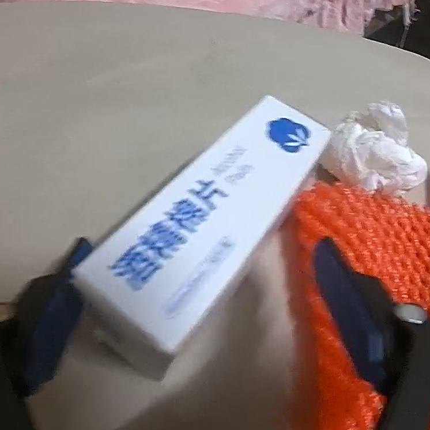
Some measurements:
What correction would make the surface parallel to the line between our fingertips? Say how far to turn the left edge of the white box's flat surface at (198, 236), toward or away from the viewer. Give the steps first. Normal (right, down, forward): x=0.21, y=-0.50, z=-0.84
Line between the fingertips: x=1.00, y=0.00, z=0.04
Result: turn it 10° away from the viewer
